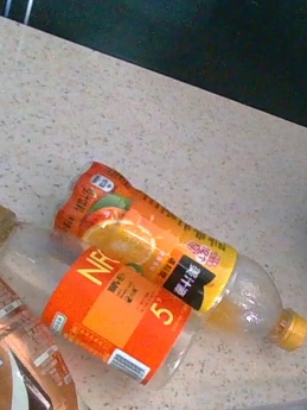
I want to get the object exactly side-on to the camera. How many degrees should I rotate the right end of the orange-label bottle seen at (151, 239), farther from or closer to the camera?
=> Turn it closer to the camera by 6 degrees.
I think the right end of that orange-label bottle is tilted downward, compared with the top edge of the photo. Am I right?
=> Yes.
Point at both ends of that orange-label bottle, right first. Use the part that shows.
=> (225, 290) and (73, 187)
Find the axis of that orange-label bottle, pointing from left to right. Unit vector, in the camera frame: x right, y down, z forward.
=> x=0.82, y=0.57, z=0.05
